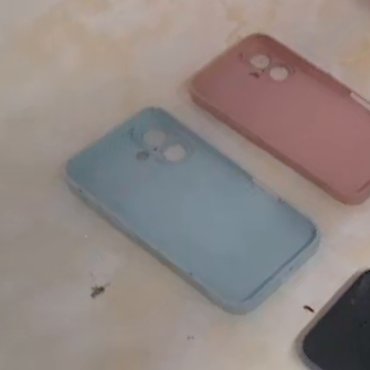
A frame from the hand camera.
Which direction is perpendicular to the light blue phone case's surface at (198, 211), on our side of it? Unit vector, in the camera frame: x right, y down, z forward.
(-0.12, -0.63, -0.76)
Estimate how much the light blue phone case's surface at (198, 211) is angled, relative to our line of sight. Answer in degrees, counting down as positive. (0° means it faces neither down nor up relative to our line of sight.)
-38
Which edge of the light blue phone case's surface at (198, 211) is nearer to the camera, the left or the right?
The right edge.
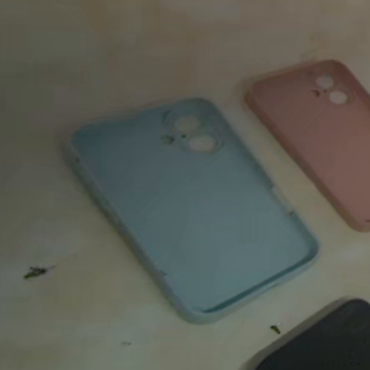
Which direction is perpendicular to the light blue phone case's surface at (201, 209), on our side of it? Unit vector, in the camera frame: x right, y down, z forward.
(0.18, -0.55, -0.81)
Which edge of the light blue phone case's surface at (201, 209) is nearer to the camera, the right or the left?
The left edge.
